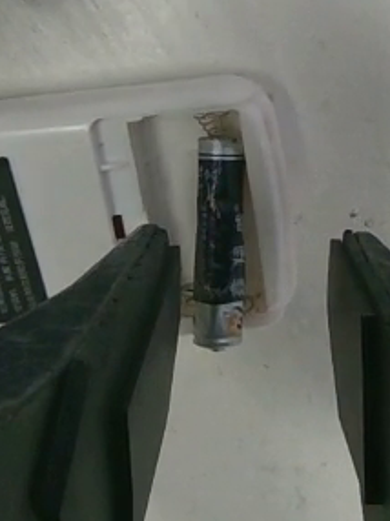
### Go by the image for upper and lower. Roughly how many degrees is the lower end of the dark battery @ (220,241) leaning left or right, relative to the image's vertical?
0 deg

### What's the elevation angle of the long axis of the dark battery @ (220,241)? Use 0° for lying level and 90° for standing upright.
14 deg

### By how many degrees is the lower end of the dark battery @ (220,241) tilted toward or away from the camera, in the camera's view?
14 deg away

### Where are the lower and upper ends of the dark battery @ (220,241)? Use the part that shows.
(220,348) and (220,137)

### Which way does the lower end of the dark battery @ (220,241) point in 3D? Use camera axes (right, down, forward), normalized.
[0.01, 0.97, 0.26]

